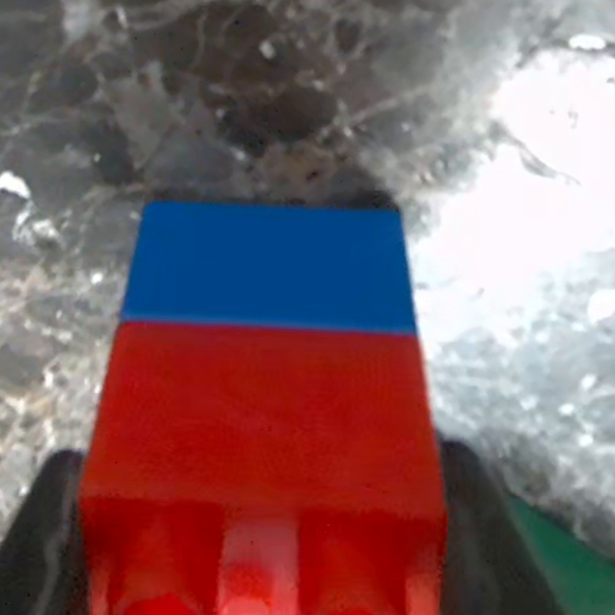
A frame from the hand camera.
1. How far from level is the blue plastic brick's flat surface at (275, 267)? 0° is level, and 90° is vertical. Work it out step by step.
Normal (right, down, forward): [0.03, -0.73, -0.69]
Up: [-0.05, 0.67, -0.74]
Result: 89°
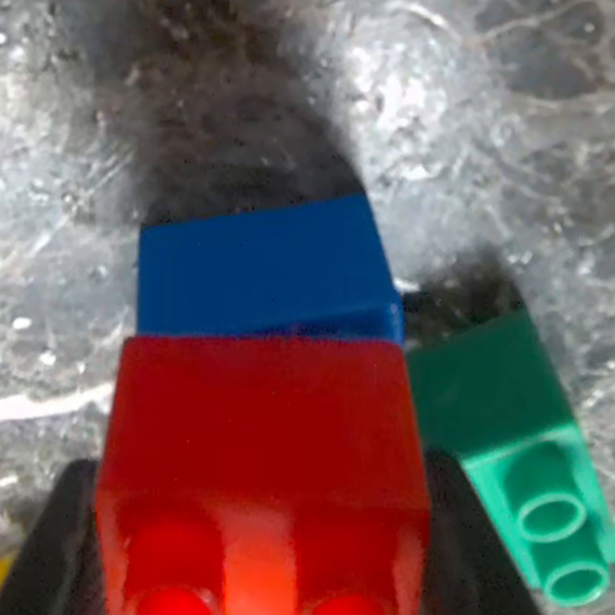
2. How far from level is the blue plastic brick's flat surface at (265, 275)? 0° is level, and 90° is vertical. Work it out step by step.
Normal (right, down, forward): [-0.06, -0.61, -0.79]
Up: [0.13, 0.72, -0.68]
Result: 85°
